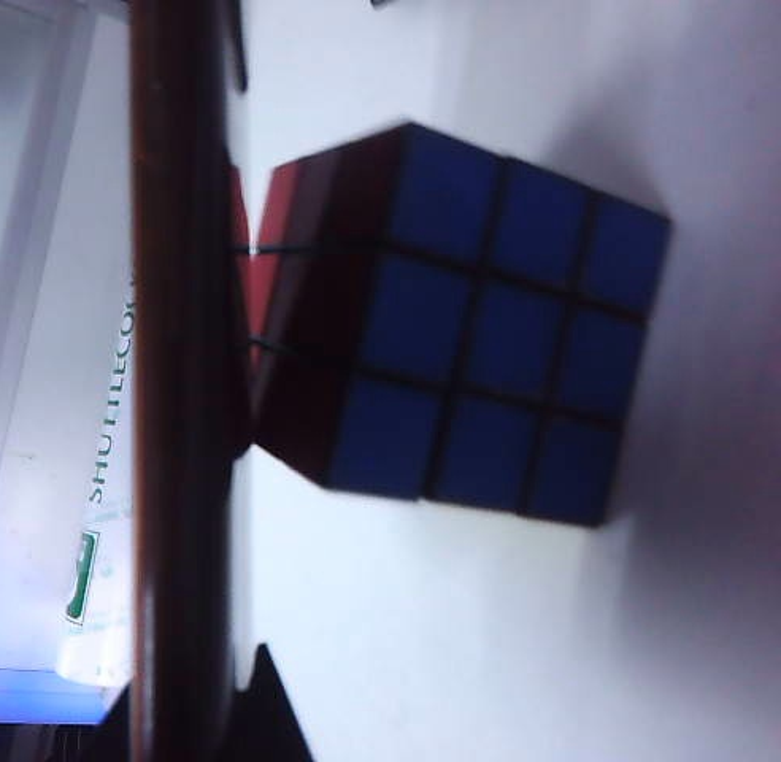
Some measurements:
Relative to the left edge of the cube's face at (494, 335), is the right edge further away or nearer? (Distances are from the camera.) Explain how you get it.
Normal (right, down, forward): x=0.50, y=0.07, z=-0.87
Result: further away
